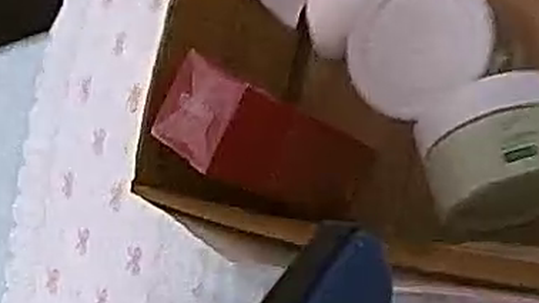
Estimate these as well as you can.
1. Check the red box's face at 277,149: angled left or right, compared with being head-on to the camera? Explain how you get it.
Normal (right, down, forward): x=0.56, y=0.47, z=-0.68
Result: Right
